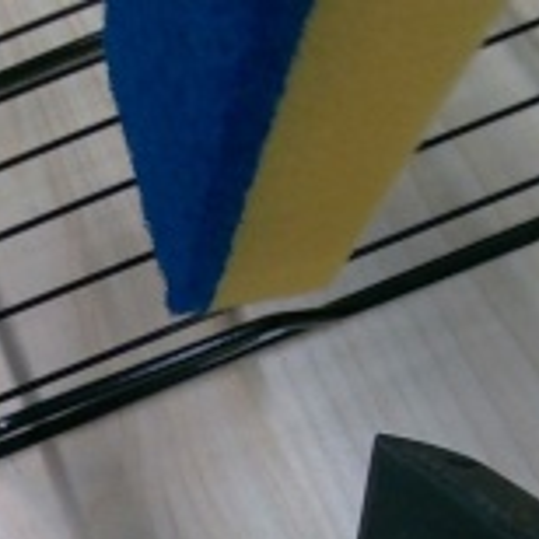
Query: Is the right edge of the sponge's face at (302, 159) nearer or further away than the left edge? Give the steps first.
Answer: Normal (right, down, forward): x=0.27, y=0.86, z=-0.43
Result: further away
